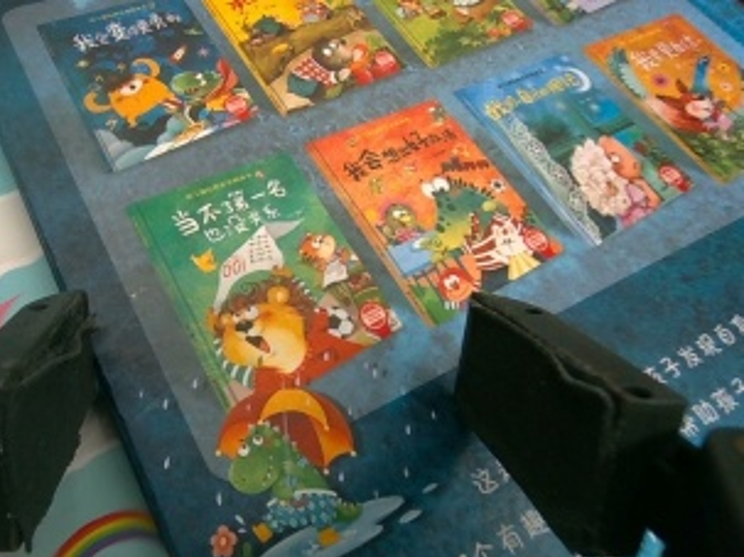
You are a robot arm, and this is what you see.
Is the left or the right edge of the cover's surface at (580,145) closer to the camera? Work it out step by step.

Normal (right, down, forward): x=0.33, y=-0.42, z=-0.85
Result: Left

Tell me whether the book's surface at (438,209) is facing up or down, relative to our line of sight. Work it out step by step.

Normal (right, down, forward): x=0.34, y=-0.45, z=-0.83
Result: Up

